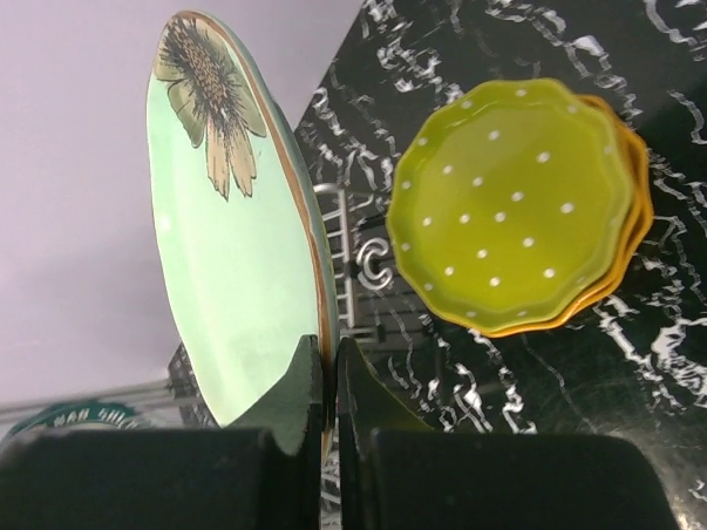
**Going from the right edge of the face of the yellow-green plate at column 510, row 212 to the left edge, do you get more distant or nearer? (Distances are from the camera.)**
more distant

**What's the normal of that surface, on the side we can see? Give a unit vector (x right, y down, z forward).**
x=-0.67, y=0.00, z=-0.74

